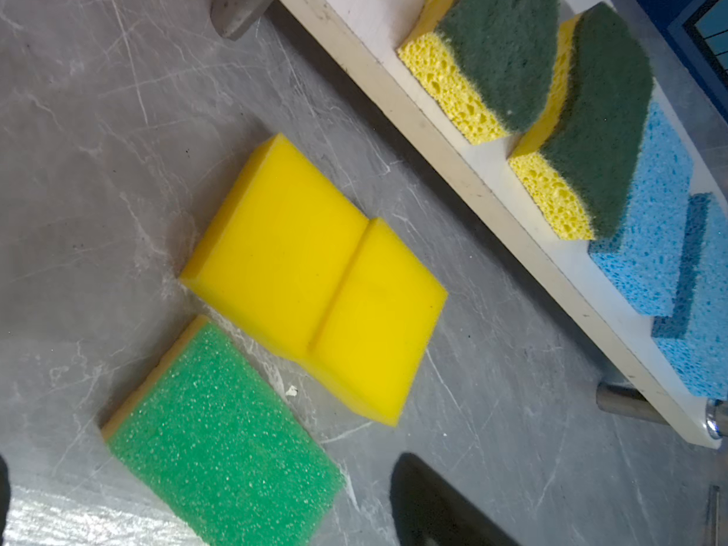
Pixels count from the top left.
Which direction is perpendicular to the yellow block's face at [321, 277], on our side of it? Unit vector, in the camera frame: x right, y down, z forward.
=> (0.69, -0.02, -0.72)
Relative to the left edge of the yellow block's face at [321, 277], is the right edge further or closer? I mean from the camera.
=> further
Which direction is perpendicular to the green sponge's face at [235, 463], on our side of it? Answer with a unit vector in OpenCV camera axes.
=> (0.72, -0.02, -0.69)
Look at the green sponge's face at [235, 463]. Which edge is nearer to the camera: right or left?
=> left
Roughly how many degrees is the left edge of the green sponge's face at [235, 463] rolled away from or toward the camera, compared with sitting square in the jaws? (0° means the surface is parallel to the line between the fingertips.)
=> 23 degrees toward
